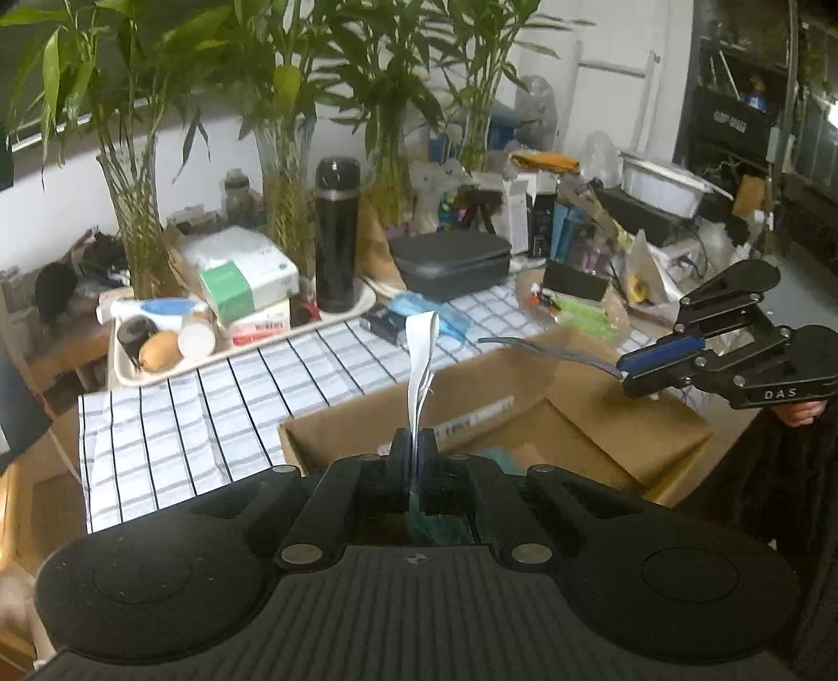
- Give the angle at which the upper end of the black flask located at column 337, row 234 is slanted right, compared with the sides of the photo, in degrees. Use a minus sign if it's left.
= 3
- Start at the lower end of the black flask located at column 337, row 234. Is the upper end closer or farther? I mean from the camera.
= closer
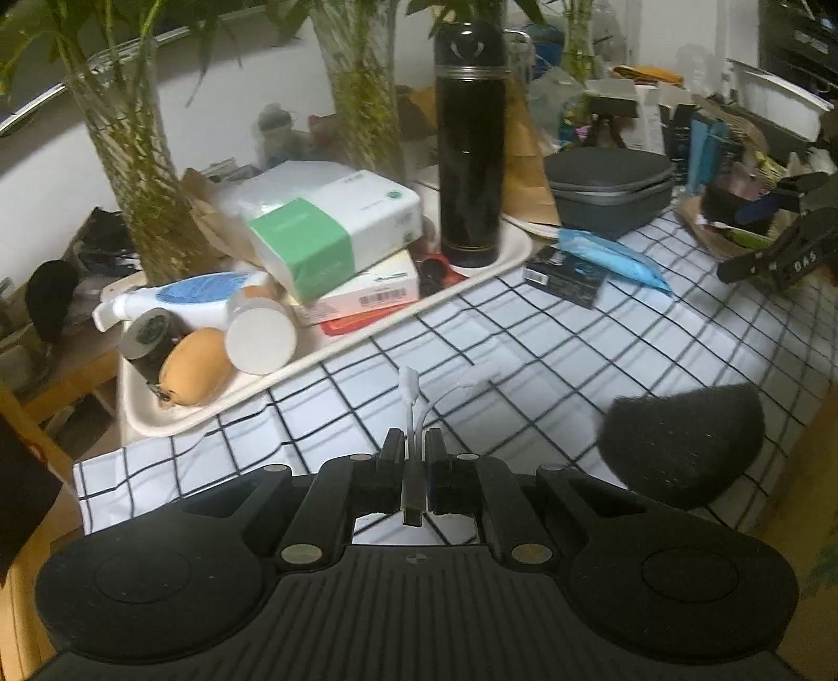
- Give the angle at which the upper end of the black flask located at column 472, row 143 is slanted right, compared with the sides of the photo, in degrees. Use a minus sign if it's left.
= 1
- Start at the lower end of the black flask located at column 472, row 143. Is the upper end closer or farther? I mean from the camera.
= closer
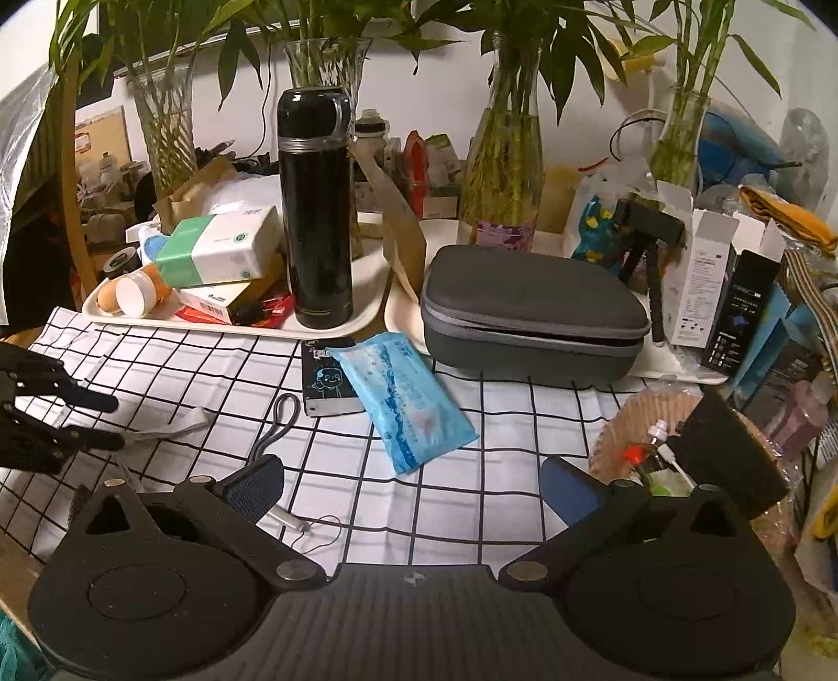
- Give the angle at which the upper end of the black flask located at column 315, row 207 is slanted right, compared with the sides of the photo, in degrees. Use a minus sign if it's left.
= -2
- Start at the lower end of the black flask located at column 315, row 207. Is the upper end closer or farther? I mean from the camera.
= closer
